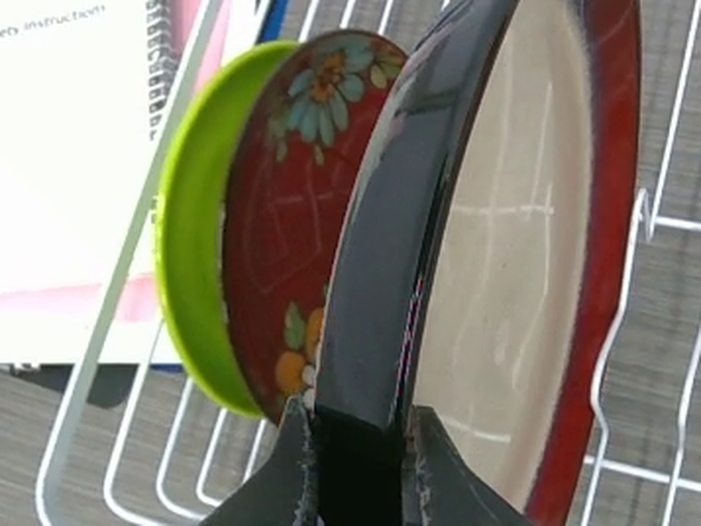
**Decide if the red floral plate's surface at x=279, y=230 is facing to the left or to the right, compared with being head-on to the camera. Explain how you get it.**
Normal (right, down, forward): (0.79, 0.04, -0.61)
Result: To the right.

